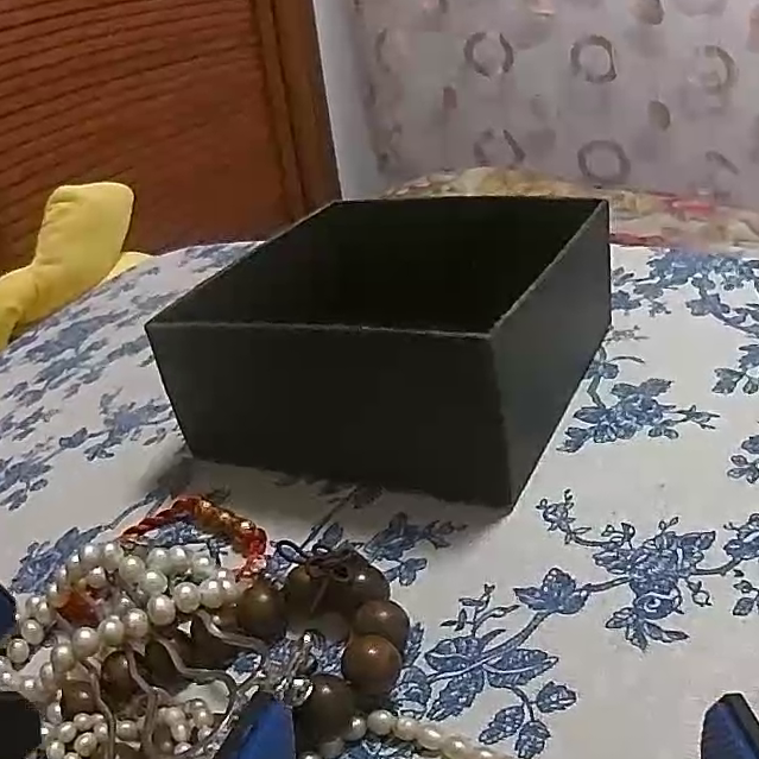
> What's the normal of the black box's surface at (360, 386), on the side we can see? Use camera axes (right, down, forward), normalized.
[-0.45, 0.51, -0.73]
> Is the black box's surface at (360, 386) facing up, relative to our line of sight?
No.
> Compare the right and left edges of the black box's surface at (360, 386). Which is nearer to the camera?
Right.
